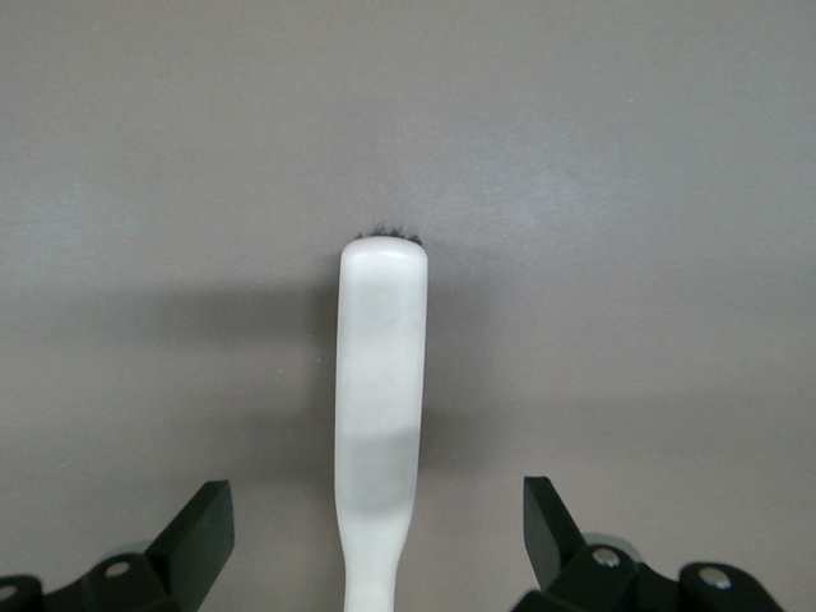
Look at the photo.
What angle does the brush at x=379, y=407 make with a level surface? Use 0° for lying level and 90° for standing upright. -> 1°.
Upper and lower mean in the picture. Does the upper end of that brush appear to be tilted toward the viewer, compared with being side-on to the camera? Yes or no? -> Yes.
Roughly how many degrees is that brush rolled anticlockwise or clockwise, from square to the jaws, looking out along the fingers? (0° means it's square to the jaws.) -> Clockwise by 4°.
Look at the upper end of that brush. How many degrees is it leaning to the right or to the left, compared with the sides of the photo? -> To the right by 3°.
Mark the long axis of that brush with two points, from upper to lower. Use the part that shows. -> x=388, y=229 and x=369, y=611
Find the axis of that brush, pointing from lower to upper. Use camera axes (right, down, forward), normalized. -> [0.06, -0.99, -0.09]
